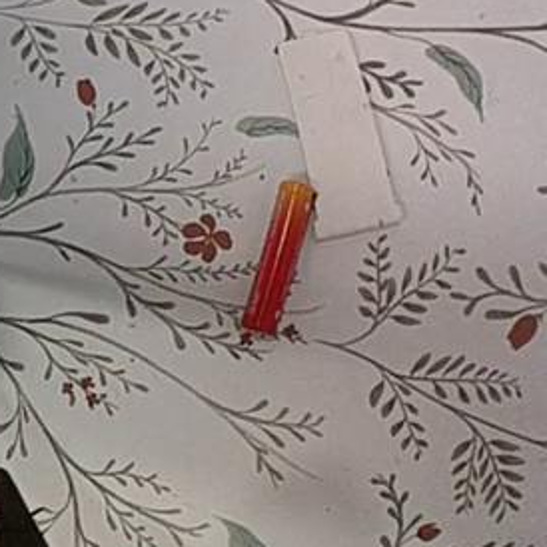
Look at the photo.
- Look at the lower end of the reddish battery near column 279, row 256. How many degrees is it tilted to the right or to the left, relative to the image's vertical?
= left by 16 deg
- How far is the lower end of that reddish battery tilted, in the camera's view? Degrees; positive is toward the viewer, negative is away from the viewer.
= 9
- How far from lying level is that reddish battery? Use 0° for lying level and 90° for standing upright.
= 0 deg
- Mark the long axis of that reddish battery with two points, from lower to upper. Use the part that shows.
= column 257, row 331 and column 299, row 181
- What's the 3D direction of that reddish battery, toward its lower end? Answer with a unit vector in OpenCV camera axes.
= (-0.27, 0.95, -0.13)
